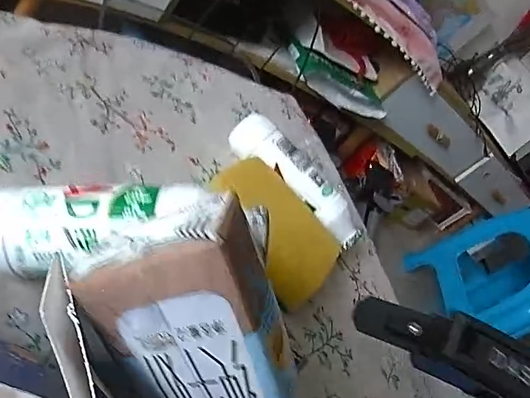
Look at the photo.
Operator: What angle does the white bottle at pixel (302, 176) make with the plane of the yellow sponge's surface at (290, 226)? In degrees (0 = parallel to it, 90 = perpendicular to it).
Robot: 1°
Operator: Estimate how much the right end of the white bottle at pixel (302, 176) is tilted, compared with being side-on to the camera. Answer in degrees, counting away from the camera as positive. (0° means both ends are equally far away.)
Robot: 1
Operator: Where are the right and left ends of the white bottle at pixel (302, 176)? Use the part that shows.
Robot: (360, 236) and (241, 120)
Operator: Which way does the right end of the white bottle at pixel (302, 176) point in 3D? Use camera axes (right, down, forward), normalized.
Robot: x=0.72, y=0.69, z=0.00
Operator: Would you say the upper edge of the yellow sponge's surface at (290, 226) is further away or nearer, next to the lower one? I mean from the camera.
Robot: Further away
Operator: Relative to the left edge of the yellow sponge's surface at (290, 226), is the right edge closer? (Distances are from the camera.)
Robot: No
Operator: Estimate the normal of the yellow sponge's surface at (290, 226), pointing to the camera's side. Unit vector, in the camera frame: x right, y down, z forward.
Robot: x=0.56, y=-0.56, z=-0.61
